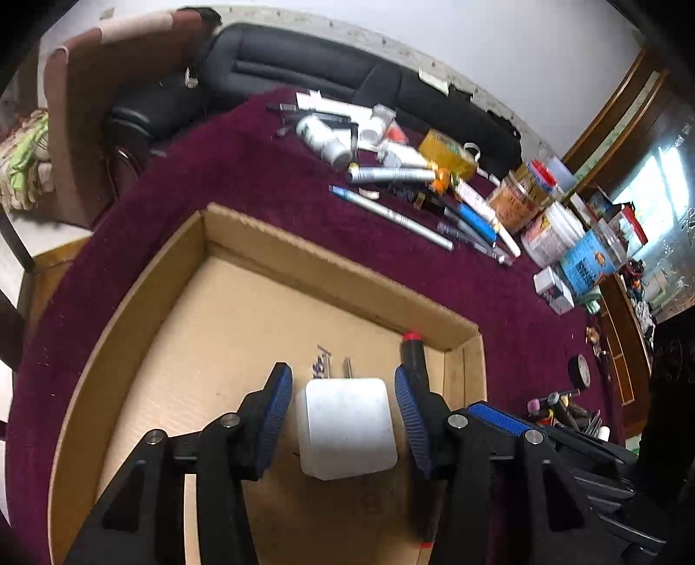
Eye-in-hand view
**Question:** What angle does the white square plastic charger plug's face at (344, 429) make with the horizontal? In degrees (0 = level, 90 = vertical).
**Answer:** 7 degrees.

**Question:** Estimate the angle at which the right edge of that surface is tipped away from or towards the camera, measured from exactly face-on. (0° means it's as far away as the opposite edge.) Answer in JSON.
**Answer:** {"direction": "away", "degrees": 17}

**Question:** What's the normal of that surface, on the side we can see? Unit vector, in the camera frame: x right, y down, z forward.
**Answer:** (0.30, -0.49, -0.82)

